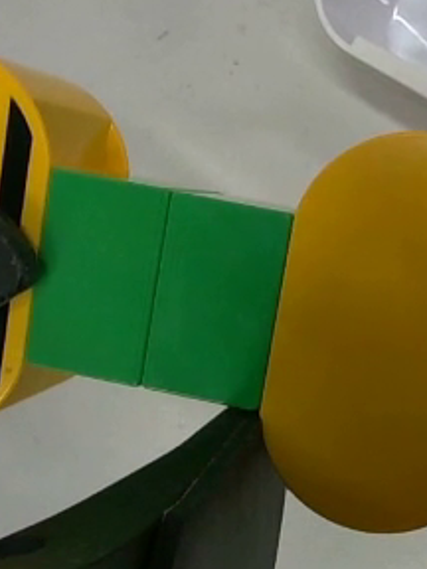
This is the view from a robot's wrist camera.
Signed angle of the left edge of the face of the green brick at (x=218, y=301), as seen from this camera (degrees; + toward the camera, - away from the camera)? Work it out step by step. Normal (right, down, forward): (-0.23, 0.09, -0.97)
Result: -13
